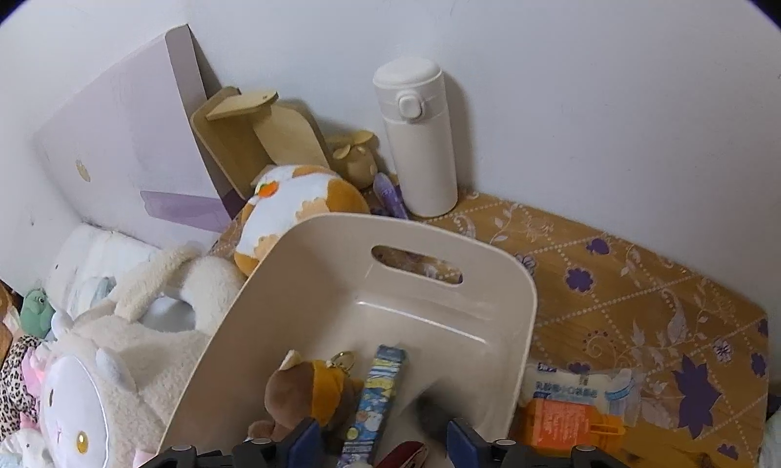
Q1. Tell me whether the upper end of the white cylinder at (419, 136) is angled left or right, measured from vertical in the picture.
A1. left

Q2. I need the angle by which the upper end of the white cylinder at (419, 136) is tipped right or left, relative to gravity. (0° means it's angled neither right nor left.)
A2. left by 3°

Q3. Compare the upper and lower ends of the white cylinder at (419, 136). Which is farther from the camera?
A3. lower

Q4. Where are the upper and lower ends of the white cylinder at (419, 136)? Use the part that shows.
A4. (400, 58) and (435, 216)

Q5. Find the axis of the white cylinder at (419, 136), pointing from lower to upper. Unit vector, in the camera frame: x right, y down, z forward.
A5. (-0.22, -0.62, -0.75)

